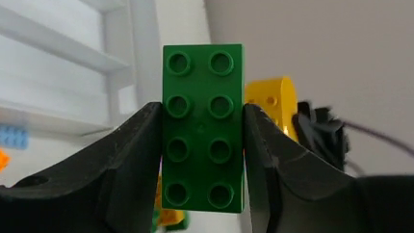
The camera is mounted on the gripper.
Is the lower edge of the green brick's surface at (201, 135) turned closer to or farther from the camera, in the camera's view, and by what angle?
Farther by 5 deg
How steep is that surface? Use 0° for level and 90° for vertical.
79 deg
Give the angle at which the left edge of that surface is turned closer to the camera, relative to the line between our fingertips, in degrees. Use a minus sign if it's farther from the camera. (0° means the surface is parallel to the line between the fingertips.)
-4
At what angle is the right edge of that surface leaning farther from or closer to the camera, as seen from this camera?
Closer by 8 deg
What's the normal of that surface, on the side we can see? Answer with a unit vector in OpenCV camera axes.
[-0.12, 0.03, -0.99]
